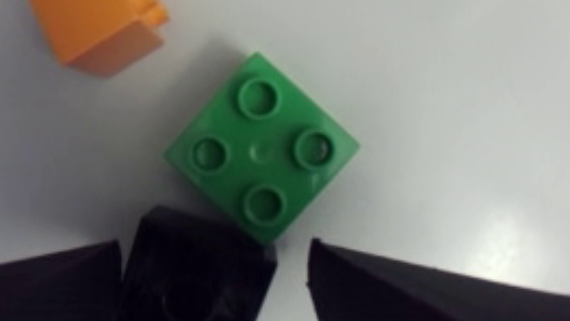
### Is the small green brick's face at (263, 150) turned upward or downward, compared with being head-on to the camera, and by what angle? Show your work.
Normal (right, down, forward): (0.00, 0.06, -1.00)
Result: Down by 2°.

